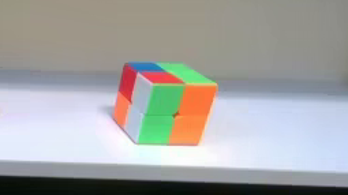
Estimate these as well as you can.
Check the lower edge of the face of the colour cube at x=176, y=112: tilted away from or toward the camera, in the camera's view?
Away from the camera

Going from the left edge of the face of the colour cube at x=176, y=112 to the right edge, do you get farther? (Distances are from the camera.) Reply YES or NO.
YES

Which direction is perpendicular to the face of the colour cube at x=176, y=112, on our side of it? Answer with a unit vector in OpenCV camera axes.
(0.35, 0.42, -0.84)

